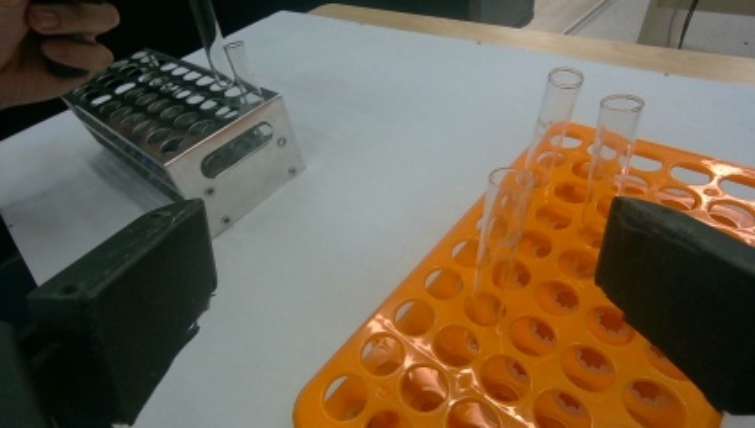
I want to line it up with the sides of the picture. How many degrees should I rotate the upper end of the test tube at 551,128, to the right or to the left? turn it to the left by 15 degrees
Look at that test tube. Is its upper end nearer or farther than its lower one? nearer
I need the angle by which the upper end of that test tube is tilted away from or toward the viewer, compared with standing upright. toward the viewer by 13 degrees
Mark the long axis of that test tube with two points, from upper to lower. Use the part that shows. 568,67 and 535,186
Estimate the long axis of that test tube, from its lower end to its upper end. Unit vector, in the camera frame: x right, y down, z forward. x=-0.18, y=-0.52, z=-0.84
